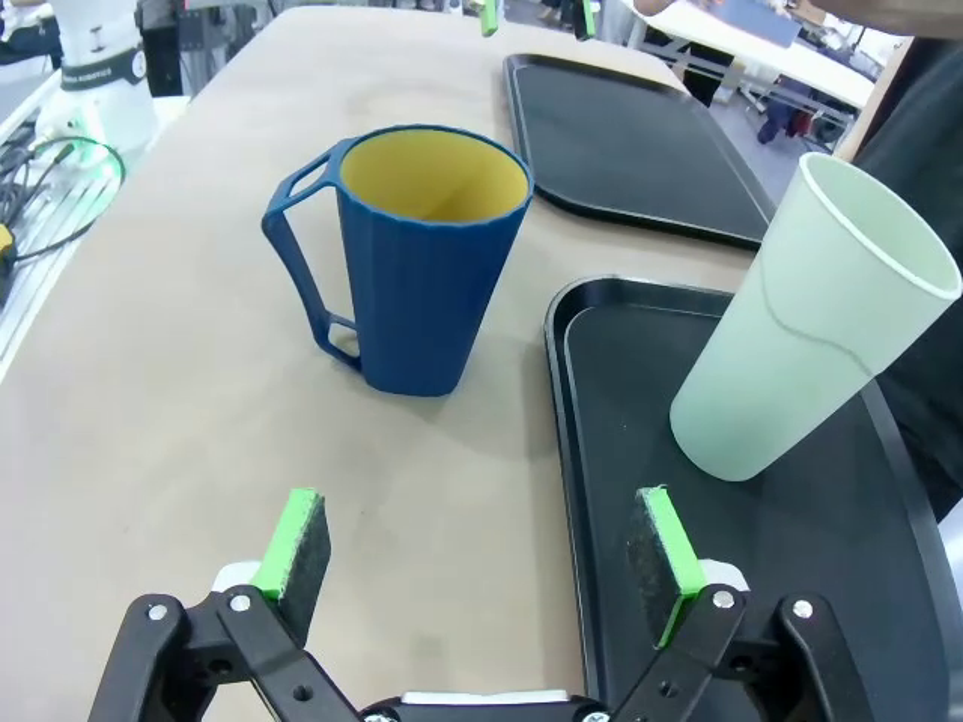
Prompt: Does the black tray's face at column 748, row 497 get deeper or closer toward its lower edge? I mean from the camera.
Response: Closer

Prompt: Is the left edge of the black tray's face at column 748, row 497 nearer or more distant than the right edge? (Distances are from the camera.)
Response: Nearer

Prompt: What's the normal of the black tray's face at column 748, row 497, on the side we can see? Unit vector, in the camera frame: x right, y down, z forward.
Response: [0.16, -0.62, -0.77]

